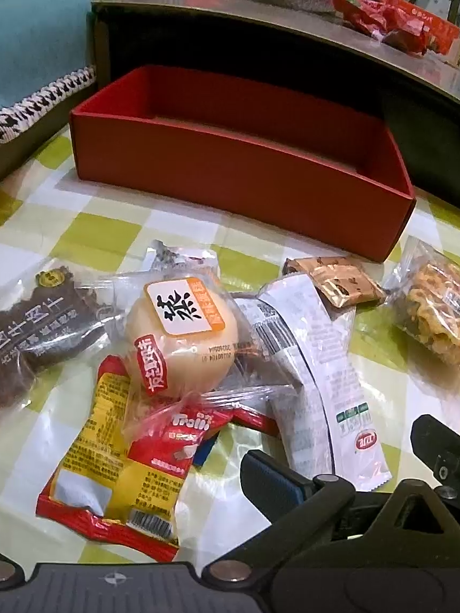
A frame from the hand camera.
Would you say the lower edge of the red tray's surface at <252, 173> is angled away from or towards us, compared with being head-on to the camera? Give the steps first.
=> Normal (right, down, forward): x=-0.23, y=0.70, z=-0.67
Result: Away.
